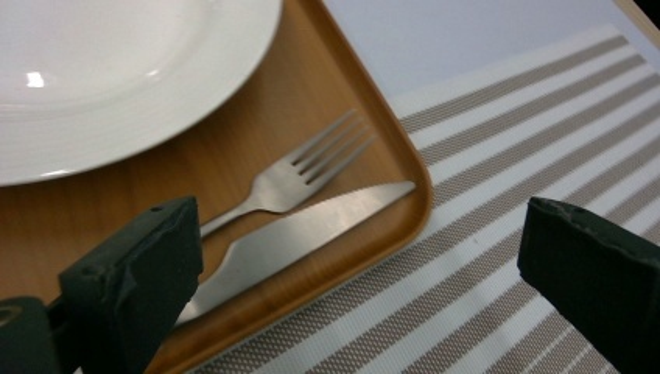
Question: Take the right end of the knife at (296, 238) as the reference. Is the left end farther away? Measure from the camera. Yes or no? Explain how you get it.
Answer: Ends: left (169, 308); right (410, 176)
Axis, right to left (right, down, forward): [-0.82, 0.41, -0.40]
Result: no

